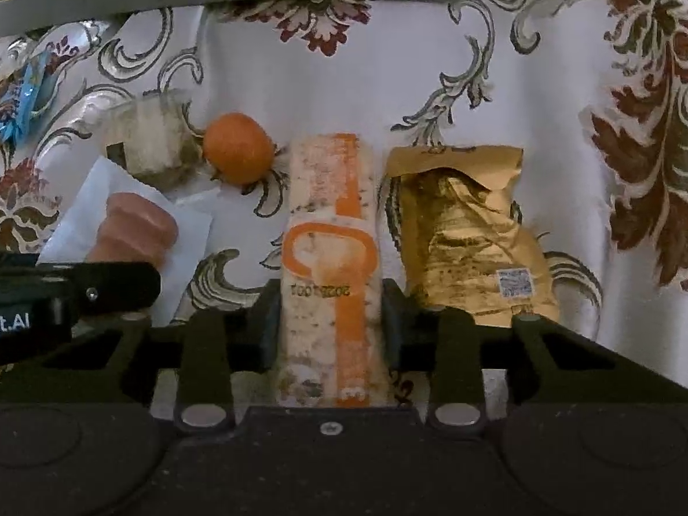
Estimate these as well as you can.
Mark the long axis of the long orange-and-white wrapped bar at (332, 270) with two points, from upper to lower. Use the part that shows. (333, 133) and (331, 406)
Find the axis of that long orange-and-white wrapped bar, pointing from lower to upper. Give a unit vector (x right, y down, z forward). [-0.01, -0.83, 0.56]
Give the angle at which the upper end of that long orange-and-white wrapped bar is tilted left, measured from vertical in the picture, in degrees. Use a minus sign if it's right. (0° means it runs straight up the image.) 0
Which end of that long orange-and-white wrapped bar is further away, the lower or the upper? Upper.
